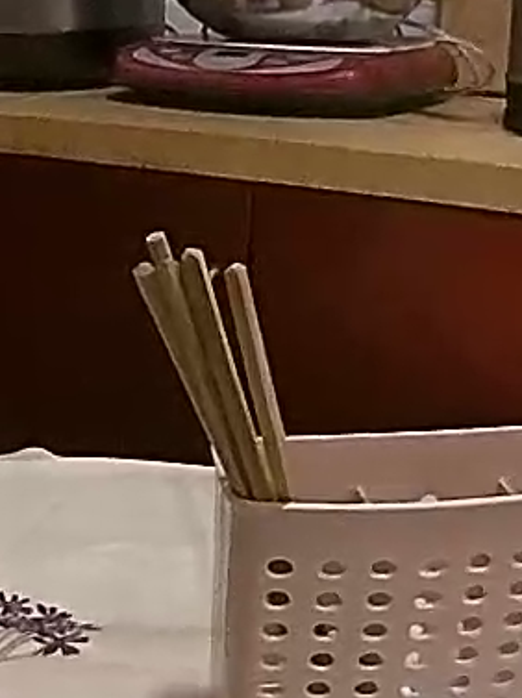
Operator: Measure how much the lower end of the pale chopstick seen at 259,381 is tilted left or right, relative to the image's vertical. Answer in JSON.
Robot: {"direction": "right", "degrees": 12}
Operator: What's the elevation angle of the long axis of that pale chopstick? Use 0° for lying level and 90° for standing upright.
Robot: 64 deg
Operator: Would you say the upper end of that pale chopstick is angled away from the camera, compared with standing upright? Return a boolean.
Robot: False
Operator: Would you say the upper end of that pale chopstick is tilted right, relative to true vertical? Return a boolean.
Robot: False
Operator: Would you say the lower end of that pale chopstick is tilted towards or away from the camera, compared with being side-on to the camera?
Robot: Away
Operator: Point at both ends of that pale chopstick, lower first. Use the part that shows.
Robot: 284,499 and 233,263
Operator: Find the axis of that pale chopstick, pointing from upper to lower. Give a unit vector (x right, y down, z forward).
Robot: x=0.15, y=0.73, z=0.67
